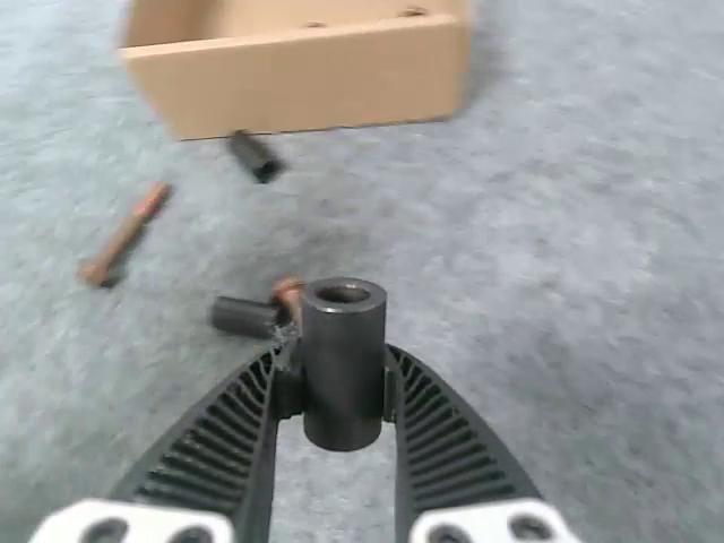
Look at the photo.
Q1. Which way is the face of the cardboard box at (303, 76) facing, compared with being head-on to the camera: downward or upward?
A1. down

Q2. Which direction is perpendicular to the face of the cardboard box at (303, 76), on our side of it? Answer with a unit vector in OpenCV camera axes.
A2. x=-0.05, y=0.89, z=-0.45

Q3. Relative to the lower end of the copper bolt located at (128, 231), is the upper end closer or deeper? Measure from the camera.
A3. deeper

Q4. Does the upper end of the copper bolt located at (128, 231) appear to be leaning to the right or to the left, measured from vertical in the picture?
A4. right

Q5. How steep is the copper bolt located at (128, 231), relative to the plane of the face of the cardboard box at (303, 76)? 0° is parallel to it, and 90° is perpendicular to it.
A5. 69°

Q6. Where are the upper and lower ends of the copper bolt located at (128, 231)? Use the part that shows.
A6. (167, 182) and (86, 283)

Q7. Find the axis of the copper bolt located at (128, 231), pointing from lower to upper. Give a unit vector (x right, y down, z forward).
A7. x=0.39, y=-0.79, z=0.47

